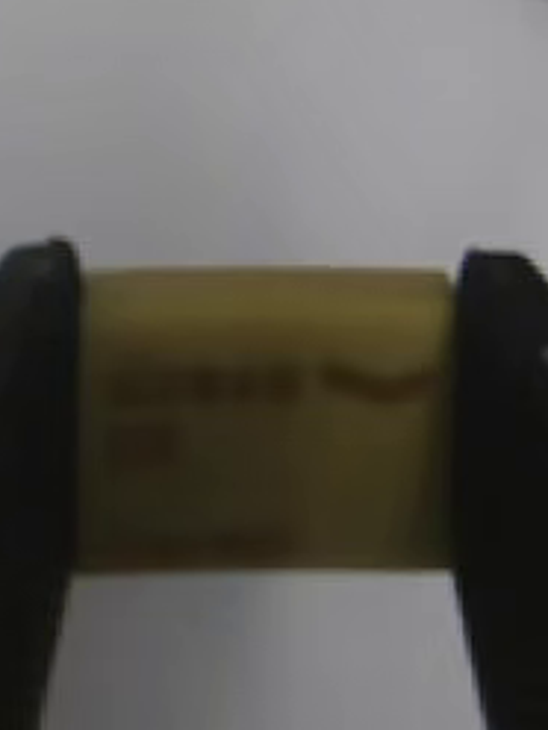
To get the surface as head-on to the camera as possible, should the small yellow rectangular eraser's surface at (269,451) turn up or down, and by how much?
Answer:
Turn it up by 24°
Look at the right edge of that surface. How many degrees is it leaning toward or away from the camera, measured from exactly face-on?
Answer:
Away by 2°
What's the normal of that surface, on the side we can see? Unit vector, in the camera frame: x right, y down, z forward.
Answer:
x=0.04, y=0.36, z=-0.93
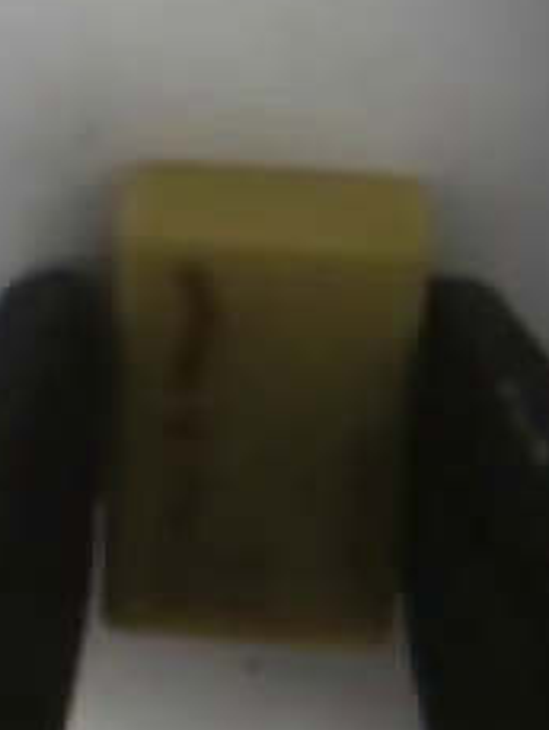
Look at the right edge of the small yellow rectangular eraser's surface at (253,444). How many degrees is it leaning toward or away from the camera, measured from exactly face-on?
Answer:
Toward by 2°
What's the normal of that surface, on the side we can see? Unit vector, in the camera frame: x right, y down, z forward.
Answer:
x=-0.02, y=0.45, z=-0.89
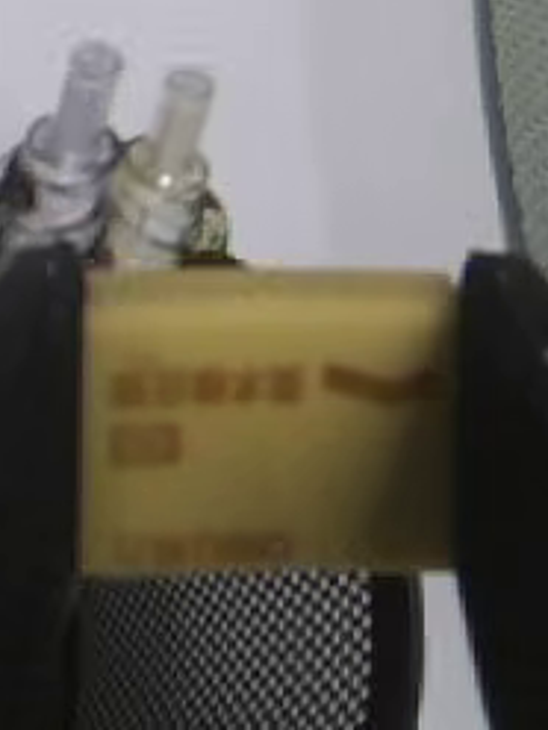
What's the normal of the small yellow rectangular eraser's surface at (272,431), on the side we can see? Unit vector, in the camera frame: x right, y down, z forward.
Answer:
x=0.06, y=0.22, z=-0.97
